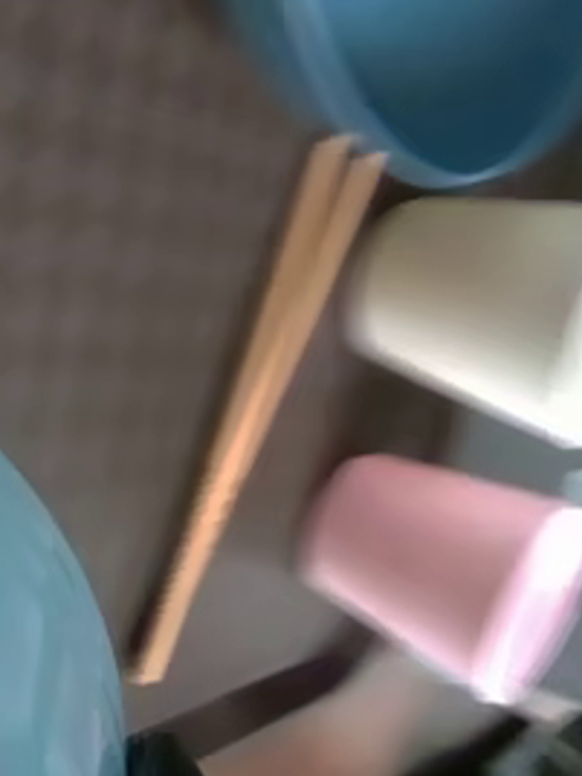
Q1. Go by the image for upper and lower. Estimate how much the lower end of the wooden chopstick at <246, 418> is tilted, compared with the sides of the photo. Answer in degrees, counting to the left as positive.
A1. 21

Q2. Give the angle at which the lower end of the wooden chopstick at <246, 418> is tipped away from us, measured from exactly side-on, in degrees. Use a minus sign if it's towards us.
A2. -4

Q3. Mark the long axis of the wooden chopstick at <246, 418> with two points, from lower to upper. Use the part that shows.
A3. <142, 685> and <354, 140>

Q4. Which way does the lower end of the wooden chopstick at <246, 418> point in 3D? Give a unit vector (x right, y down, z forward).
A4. [-0.35, 0.93, -0.11]

